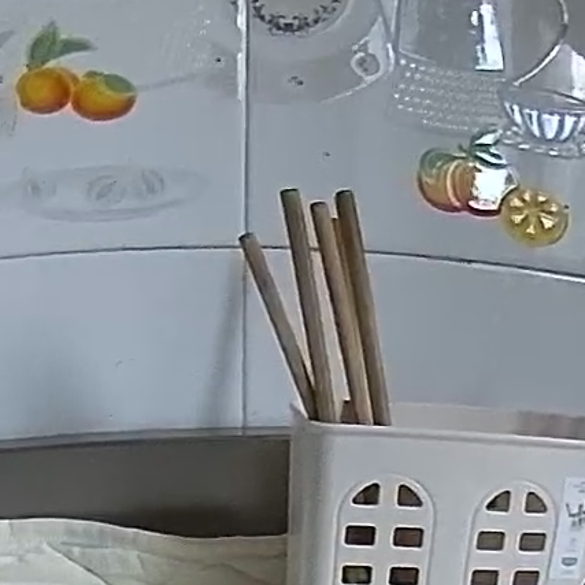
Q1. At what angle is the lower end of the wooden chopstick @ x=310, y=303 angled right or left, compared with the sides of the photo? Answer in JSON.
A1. {"direction": "right", "degrees": 8}

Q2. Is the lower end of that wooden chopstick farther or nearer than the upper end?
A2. farther

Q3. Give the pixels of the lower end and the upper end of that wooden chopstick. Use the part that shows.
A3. x=326, y=420 and x=292, y=188

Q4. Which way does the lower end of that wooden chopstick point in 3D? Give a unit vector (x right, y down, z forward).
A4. x=0.14, y=0.95, z=0.28

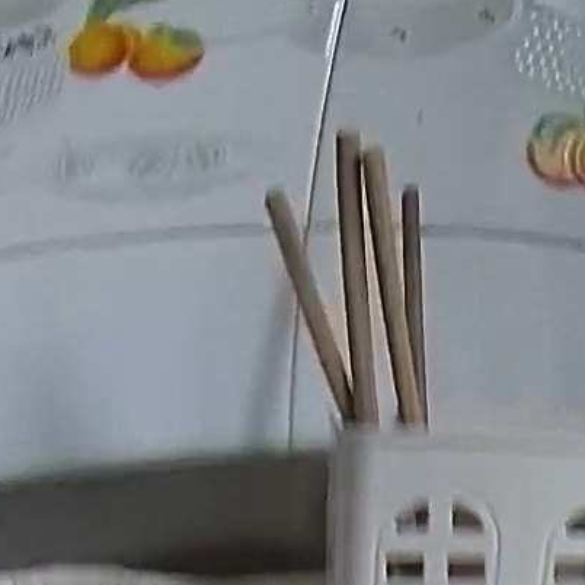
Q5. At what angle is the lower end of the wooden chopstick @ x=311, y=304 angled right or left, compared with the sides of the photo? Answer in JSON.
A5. {"direction": "right", "degrees": 19}

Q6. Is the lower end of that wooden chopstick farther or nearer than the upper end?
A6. farther

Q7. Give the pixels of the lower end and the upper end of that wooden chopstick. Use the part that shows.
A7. x=352, y=418 and x=272, y=191

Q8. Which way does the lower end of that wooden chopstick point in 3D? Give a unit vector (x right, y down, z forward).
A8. x=0.35, y=0.91, z=0.21

